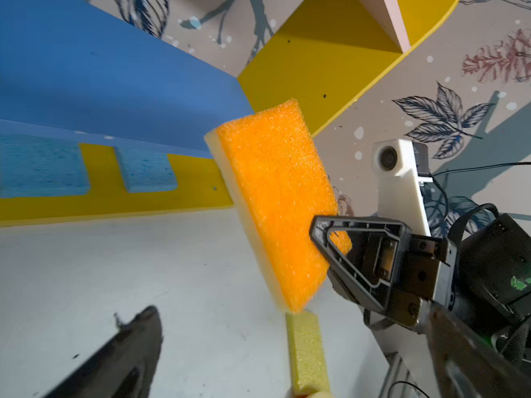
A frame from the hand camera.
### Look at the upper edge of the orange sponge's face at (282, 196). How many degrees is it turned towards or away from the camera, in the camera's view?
7° away from the camera

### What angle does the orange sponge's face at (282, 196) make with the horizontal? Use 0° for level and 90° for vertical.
31°

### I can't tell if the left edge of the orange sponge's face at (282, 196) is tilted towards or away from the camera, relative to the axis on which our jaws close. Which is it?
Towards the camera

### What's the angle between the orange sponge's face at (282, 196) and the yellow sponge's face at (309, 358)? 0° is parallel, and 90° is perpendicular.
31°

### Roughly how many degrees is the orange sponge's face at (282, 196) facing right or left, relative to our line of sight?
39° right

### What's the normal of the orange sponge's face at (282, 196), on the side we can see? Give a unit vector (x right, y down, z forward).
[0.58, -0.08, -0.81]

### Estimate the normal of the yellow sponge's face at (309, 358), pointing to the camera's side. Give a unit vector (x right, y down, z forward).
[0.65, -0.54, -0.54]

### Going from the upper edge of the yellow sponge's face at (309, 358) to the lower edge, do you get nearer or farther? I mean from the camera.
Nearer

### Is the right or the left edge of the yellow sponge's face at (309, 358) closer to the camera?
The left edge

